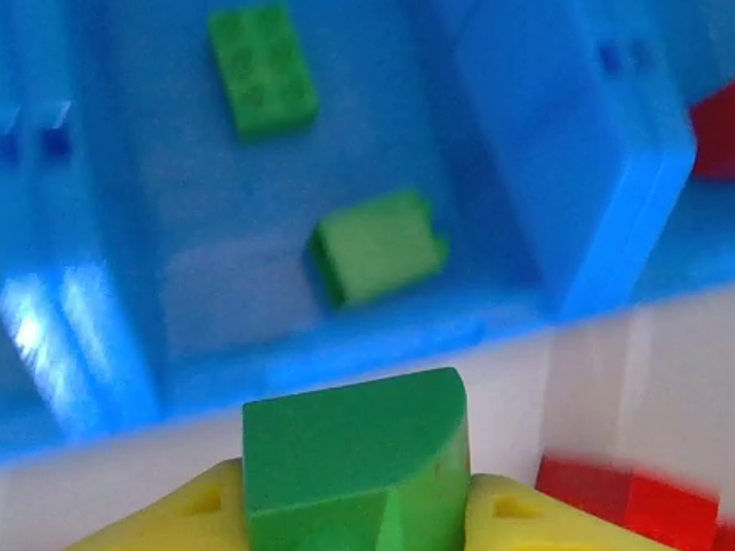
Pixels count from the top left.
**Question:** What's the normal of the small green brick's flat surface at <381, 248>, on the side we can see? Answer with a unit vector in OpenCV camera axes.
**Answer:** x=0.20, y=-0.20, z=-0.96

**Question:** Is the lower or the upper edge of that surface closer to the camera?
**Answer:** the lower edge

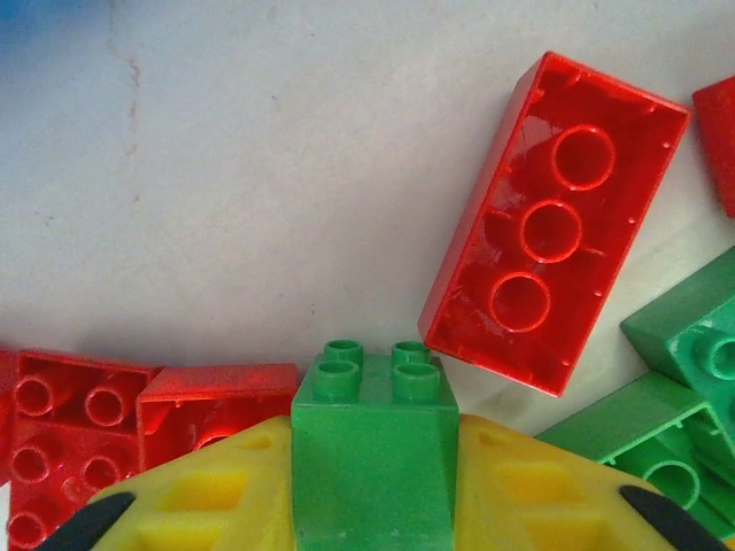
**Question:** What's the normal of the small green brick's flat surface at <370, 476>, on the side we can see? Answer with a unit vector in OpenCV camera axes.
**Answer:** x=-0.04, y=0.08, z=-1.00

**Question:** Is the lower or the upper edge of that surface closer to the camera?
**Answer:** the upper edge

